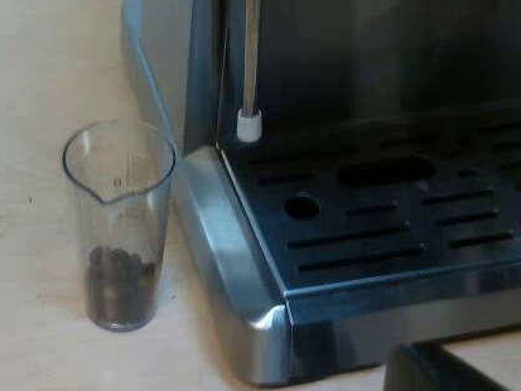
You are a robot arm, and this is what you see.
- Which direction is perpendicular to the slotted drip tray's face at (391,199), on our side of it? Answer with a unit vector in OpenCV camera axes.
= (0.14, -0.71, -0.70)
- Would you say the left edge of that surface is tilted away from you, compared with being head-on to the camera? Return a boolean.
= False
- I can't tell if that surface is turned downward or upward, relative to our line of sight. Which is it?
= Up.
